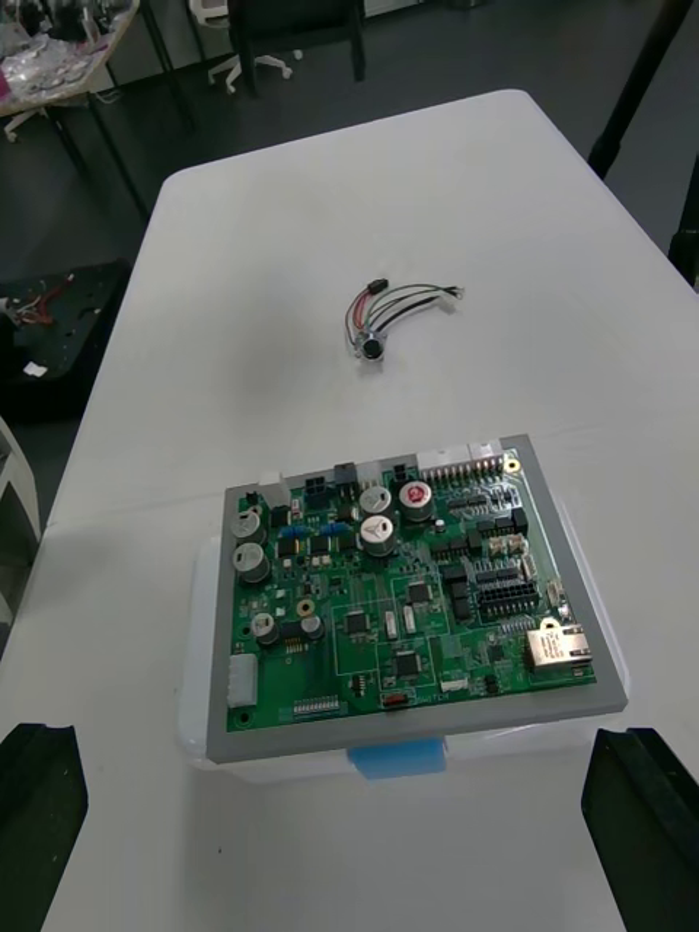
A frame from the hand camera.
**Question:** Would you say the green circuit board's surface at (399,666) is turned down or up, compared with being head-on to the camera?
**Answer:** up

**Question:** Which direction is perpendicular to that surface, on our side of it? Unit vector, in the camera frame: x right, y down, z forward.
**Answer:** (-0.19, -0.61, -0.77)

